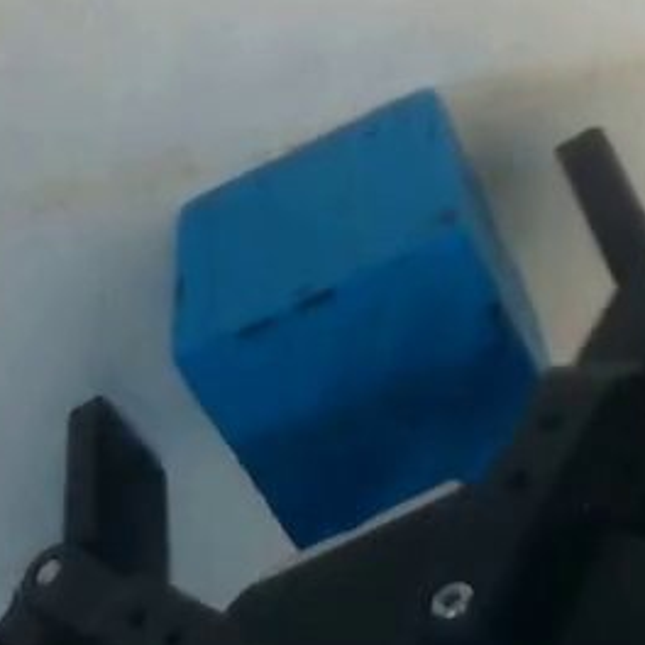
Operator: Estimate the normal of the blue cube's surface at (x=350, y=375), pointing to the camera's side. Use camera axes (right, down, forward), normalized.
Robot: x=-0.03, y=0.48, z=-0.88
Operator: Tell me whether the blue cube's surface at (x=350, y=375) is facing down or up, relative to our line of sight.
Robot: down
